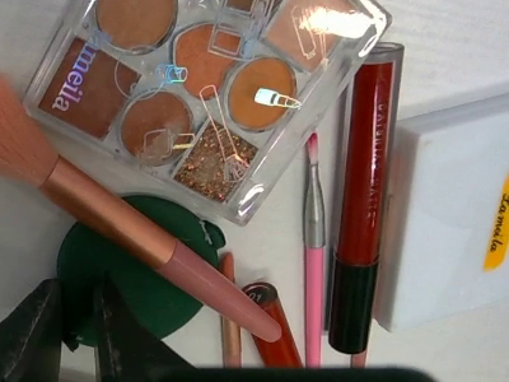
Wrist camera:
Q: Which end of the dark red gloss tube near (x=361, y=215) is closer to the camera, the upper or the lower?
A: upper
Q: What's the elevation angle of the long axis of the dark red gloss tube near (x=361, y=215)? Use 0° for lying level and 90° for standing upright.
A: 1°
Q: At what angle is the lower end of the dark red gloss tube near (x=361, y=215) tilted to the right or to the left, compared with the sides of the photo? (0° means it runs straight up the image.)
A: left by 5°
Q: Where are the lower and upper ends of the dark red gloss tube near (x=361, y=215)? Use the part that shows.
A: (x=346, y=363) and (x=375, y=61)
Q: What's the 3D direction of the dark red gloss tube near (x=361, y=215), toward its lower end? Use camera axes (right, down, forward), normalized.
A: x=0.03, y=0.91, z=0.42
